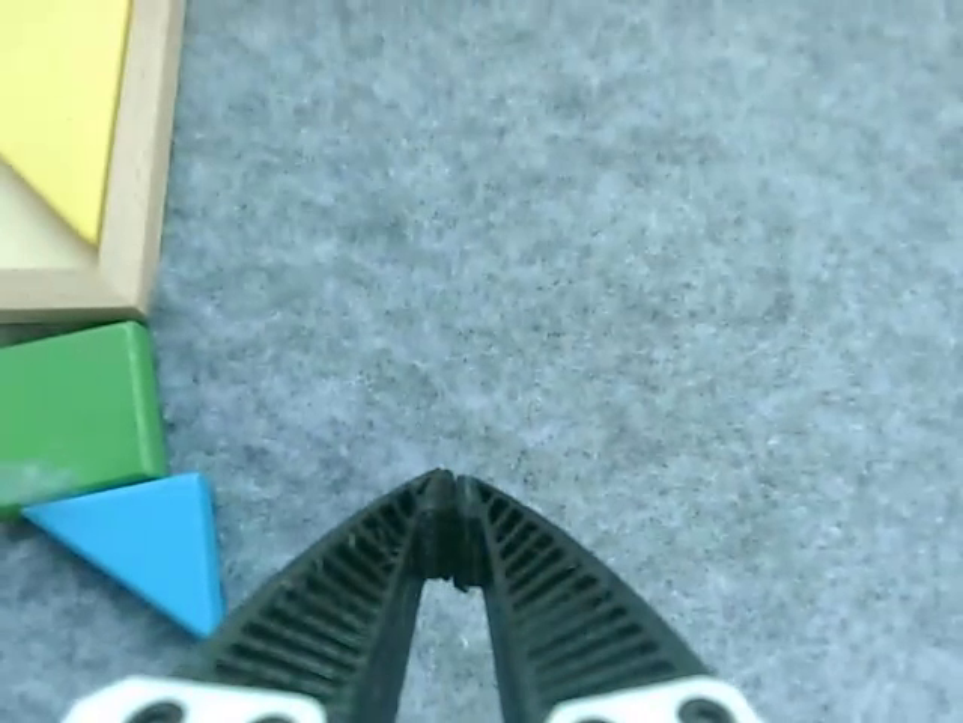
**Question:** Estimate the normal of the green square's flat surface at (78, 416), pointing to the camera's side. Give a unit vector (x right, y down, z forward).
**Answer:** [0.03, -0.29, -0.96]

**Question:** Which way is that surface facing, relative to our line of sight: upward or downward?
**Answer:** up

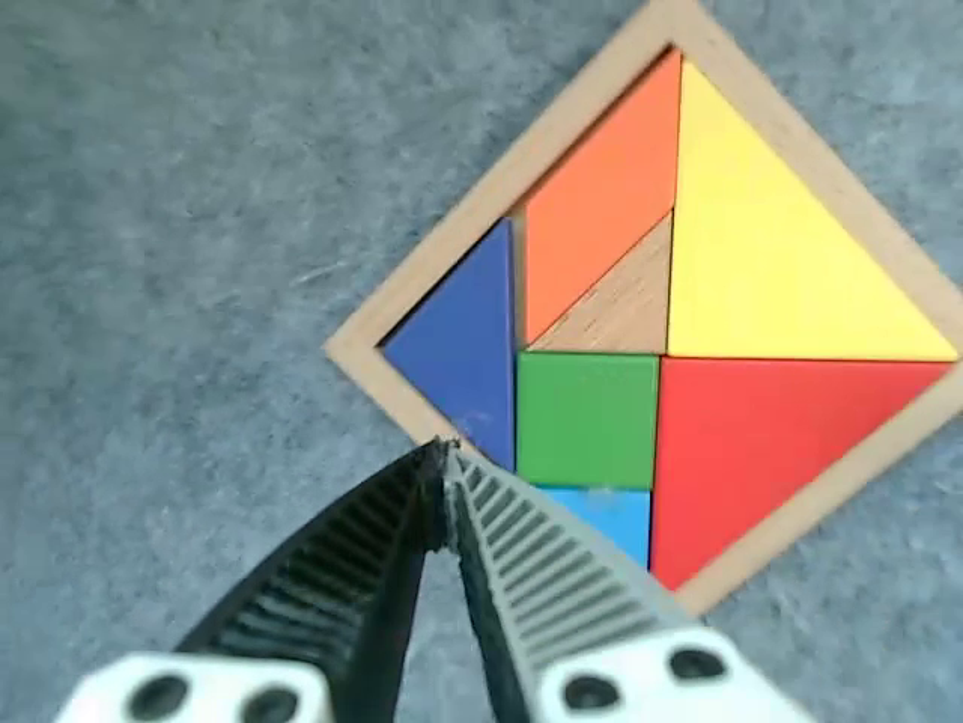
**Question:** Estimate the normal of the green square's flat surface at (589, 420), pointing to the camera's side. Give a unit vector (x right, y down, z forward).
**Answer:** [-0.12, 0.20, -0.97]

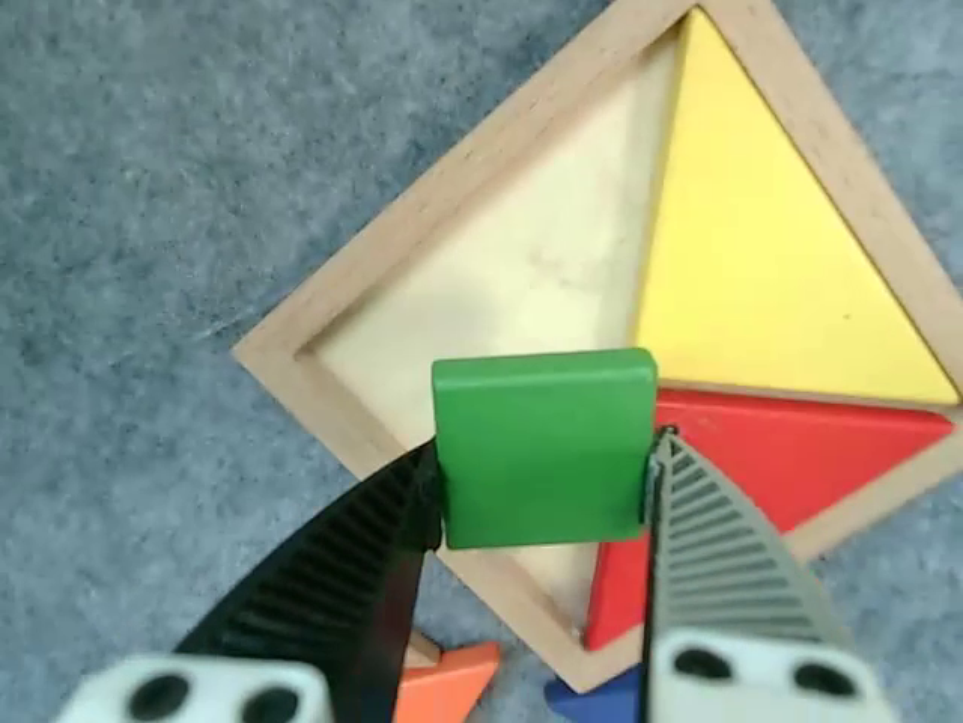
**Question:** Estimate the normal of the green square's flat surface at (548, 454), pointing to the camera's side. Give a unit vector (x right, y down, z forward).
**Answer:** [-0.04, 0.43, -0.90]

